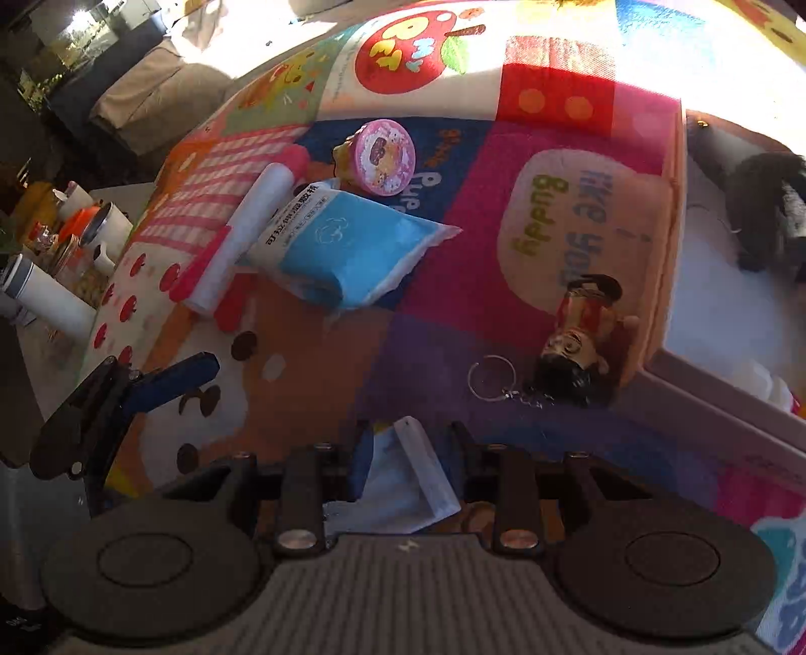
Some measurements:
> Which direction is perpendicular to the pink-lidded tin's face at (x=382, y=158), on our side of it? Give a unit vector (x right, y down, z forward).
x=0.70, y=0.20, z=-0.68
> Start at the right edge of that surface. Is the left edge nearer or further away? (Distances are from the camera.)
nearer
